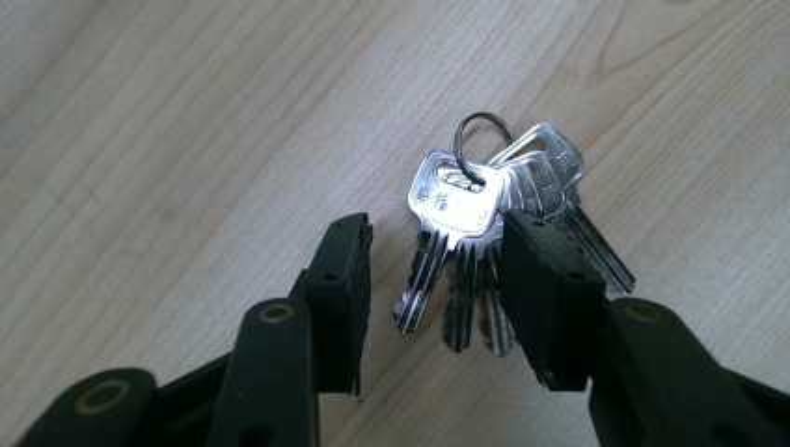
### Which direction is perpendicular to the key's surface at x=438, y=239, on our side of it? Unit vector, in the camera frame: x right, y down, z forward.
[-0.11, 0.02, -0.99]

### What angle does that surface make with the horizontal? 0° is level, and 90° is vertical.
3°.

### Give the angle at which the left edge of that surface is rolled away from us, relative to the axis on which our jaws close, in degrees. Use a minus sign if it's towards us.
6

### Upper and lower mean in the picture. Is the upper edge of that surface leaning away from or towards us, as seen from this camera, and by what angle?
3° towards us.

